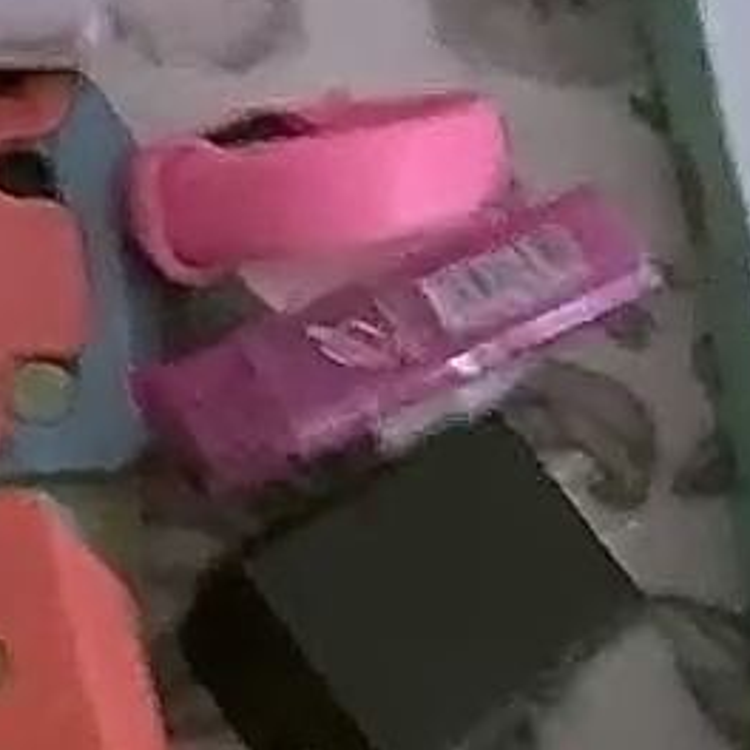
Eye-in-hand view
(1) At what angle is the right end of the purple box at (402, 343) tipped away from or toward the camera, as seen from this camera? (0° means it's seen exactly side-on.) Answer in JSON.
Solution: {"direction": "away", "degrees": 29}
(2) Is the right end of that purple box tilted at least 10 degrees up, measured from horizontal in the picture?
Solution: yes
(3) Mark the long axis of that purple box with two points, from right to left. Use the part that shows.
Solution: (638, 229) and (162, 455)
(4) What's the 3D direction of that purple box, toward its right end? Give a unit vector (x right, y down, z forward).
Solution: (0.81, -0.37, 0.45)
